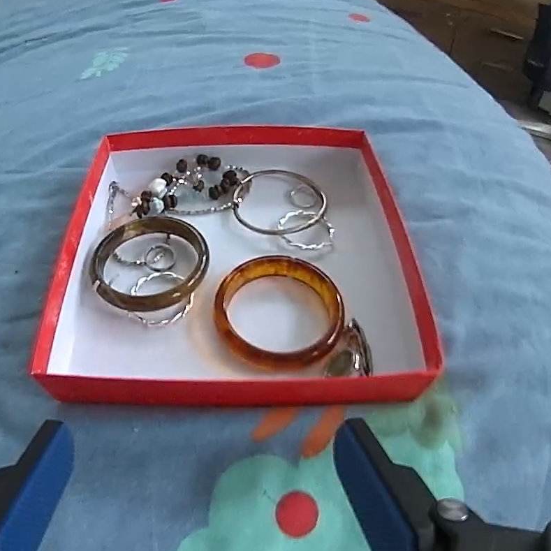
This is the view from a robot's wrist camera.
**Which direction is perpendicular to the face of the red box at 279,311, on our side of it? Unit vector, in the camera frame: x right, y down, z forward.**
x=0.05, y=-0.61, z=-0.79

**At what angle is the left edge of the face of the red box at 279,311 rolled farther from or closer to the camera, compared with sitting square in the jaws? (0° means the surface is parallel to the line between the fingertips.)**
5 degrees farther

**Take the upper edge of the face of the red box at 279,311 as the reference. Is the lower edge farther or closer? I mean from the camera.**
closer

